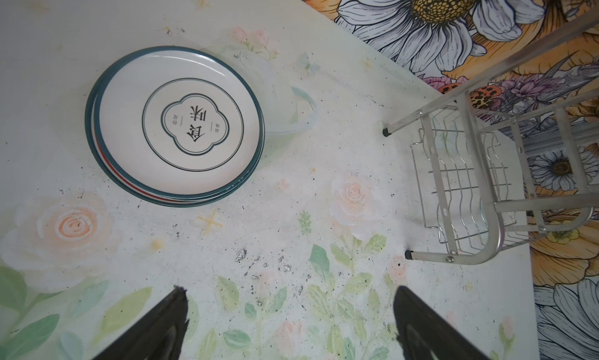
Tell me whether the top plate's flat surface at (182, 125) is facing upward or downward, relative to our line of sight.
Upward

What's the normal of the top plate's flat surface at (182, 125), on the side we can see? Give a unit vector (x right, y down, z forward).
[0.40, -0.20, -0.89]

